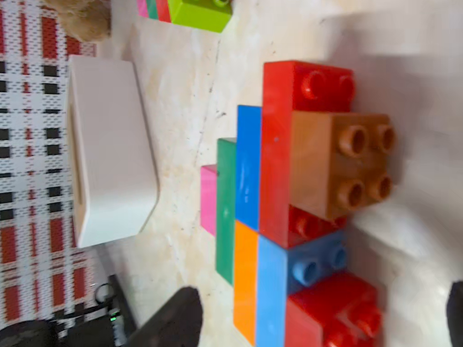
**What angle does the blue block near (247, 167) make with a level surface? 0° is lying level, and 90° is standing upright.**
2°

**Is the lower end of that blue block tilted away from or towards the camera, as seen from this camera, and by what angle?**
away by 7°

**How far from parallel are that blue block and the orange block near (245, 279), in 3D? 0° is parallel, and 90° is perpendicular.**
5°

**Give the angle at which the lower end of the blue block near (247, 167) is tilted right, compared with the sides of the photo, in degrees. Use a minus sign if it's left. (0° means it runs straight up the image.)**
-1

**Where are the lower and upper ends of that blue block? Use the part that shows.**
(246, 231) and (249, 105)

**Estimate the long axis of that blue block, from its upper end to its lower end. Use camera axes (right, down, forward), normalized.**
x=0.00, y=0.99, z=0.13

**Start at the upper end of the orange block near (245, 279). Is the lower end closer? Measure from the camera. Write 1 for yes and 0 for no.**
0

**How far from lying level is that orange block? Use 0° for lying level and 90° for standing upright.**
1°

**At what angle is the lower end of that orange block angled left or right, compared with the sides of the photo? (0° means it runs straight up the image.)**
left by 1°

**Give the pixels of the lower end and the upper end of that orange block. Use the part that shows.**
(244, 346) and (245, 220)

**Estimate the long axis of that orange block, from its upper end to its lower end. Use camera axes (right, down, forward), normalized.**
x=0.01, y=0.98, z=0.21

